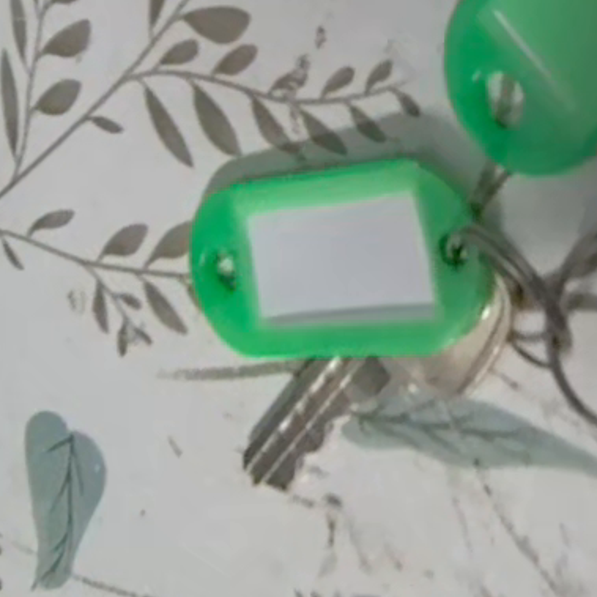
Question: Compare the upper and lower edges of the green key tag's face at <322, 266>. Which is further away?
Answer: lower

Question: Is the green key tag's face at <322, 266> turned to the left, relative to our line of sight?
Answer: yes

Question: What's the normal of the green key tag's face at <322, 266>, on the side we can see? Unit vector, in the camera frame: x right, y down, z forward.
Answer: (-0.66, 0.30, -0.68)

